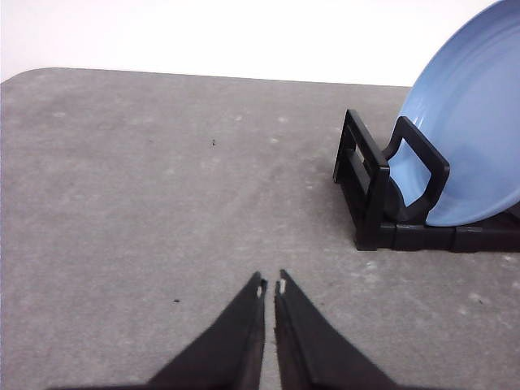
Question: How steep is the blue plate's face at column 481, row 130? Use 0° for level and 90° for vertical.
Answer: 70°

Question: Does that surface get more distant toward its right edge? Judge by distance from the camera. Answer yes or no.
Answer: no

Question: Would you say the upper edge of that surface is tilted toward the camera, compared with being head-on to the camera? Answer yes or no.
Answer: no

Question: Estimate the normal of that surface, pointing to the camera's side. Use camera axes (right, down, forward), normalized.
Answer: (-0.92, -0.31, -0.24)

